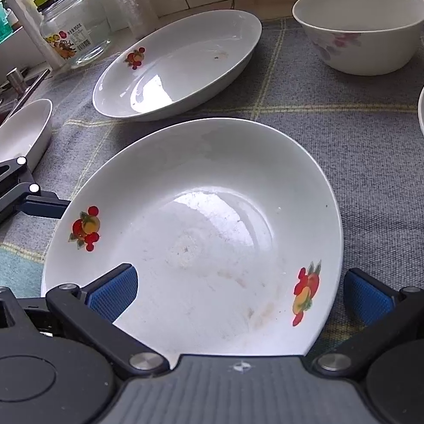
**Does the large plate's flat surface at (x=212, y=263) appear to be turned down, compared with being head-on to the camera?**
No

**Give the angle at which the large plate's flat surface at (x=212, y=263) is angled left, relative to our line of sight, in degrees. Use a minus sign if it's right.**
25

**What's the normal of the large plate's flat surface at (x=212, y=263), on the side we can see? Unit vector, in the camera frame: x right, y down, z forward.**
x=-0.39, y=-0.50, z=-0.78

